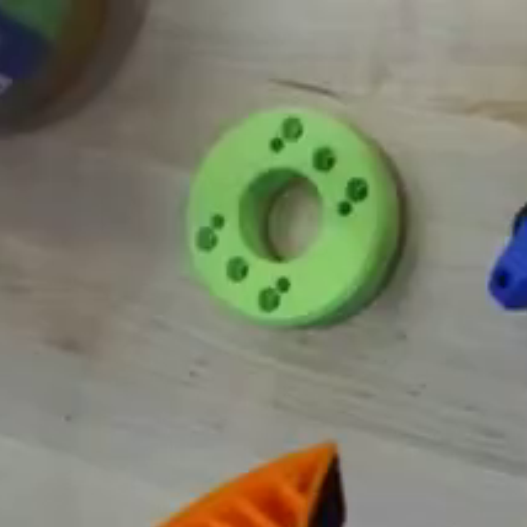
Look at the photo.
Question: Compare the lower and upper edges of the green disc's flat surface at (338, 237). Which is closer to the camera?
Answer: lower

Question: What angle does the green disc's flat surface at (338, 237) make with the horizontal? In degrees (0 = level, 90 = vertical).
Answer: 0 degrees

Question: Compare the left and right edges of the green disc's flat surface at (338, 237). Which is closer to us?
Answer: right

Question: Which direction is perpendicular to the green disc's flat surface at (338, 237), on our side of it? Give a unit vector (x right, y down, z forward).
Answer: x=-0.51, y=-0.15, z=-0.85

